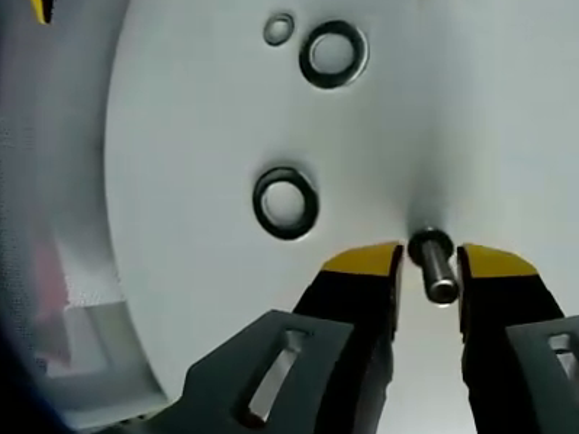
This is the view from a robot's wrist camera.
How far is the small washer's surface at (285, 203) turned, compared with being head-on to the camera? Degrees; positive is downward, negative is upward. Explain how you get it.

Normal (right, down, forward): x=-0.38, y=0.13, z=-0.92
Result: 5

